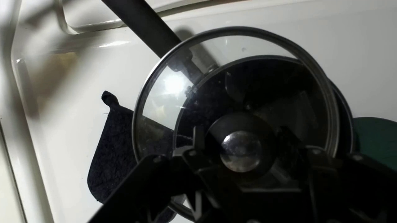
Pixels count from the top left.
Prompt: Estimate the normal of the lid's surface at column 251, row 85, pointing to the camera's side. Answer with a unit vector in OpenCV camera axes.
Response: [0.01, 0.07, -1.00]

